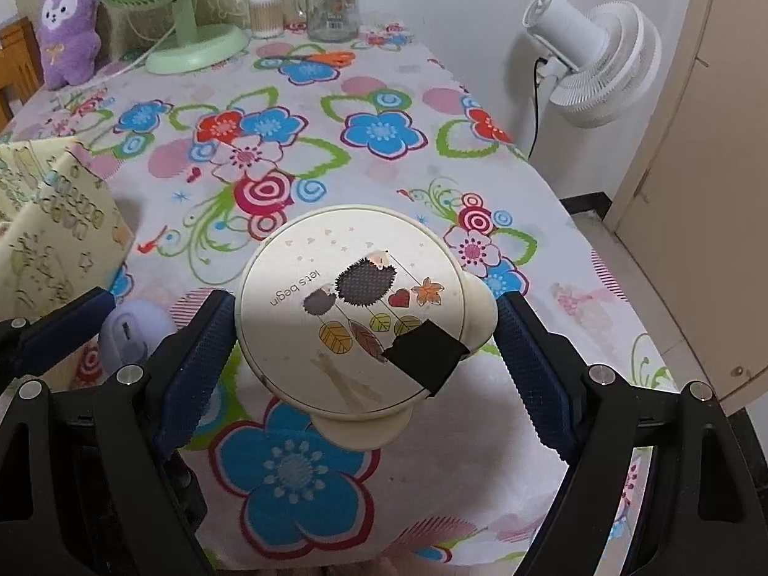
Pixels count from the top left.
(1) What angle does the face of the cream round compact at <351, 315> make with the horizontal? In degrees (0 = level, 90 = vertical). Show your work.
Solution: Normal (right, down, forward): [0.03, -0.42, -0.91]
Up: [0.05, -0.55, -0.83]
Result: 9 deg
